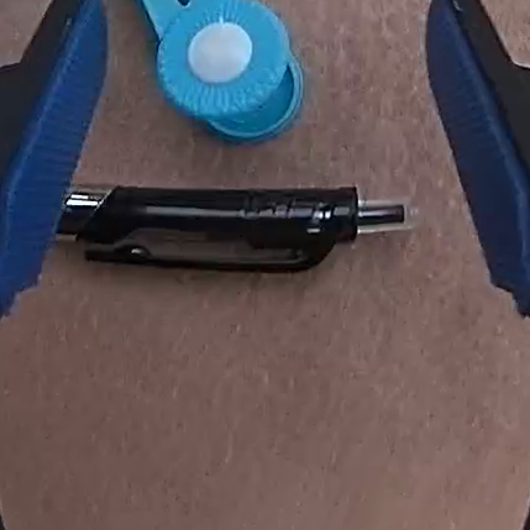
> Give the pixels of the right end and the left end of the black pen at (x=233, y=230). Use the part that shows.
(x=408, y=214) and (x=57, y=230)
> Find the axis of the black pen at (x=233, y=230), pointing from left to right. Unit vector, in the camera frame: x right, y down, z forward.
(1.00, -0.06, -0.02)
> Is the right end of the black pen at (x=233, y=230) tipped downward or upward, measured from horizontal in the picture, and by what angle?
3 degrees upward
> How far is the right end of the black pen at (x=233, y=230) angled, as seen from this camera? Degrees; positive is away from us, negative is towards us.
-3
